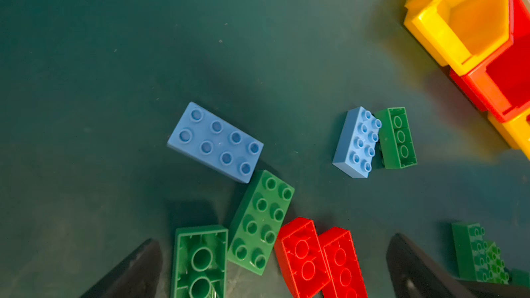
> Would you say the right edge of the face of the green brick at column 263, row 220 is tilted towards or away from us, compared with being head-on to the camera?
away
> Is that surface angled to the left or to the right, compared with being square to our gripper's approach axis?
right
